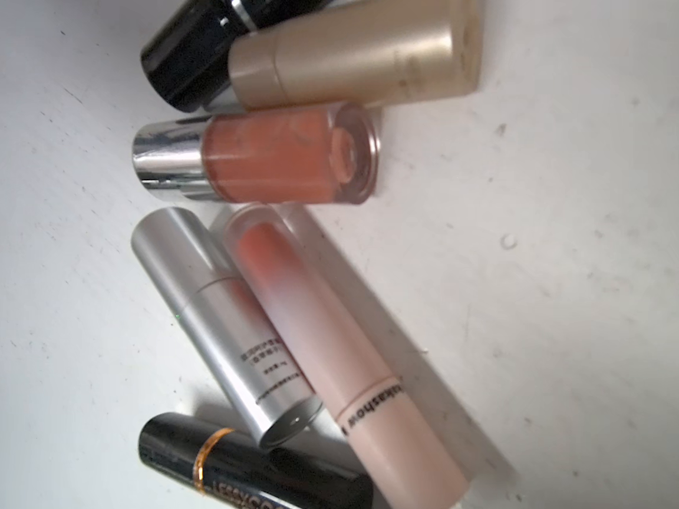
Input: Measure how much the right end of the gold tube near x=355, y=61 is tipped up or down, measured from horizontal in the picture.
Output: Up by 3 deg.
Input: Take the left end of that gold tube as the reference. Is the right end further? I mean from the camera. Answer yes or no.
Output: No.
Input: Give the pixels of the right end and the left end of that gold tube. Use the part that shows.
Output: x=481, y=55 and x=228, y=68
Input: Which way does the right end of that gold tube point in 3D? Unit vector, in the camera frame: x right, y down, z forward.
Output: [0.81, 0.14, -0.56]
